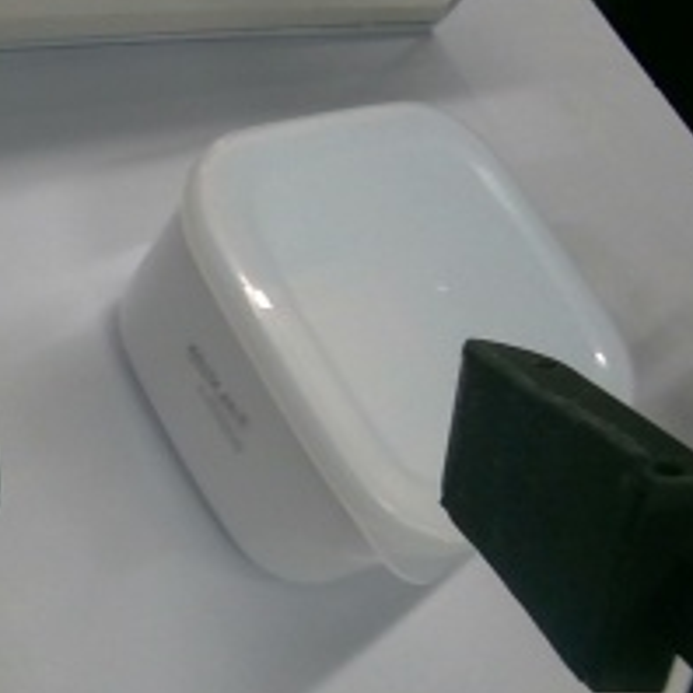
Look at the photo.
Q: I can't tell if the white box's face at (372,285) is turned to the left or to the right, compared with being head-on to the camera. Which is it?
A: right
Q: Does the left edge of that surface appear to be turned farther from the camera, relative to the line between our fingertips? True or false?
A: false
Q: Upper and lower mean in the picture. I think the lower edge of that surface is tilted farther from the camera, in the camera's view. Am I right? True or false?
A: false
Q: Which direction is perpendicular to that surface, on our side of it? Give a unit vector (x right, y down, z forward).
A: [0.61, -0.45, -0.65]
